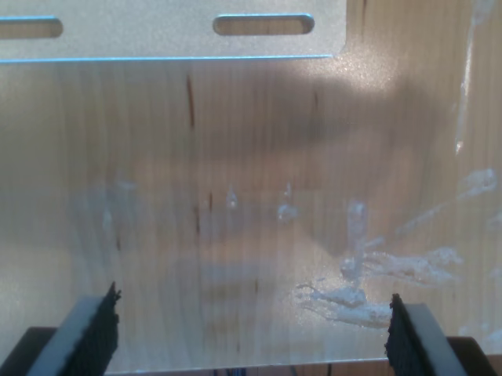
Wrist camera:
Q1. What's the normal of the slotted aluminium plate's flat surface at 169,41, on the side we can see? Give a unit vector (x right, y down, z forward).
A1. [0.07, 0.23, -0.97]

